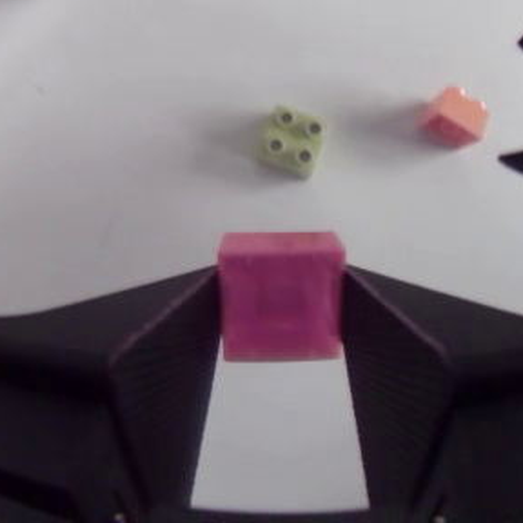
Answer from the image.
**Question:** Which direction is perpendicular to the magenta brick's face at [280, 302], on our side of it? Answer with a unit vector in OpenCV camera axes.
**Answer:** [-0.04, 0.29, -0.95]

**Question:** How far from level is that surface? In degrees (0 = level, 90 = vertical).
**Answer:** 14°

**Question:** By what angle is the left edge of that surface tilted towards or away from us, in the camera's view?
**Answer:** 0°

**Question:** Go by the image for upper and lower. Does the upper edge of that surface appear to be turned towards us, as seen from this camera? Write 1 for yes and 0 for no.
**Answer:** 1

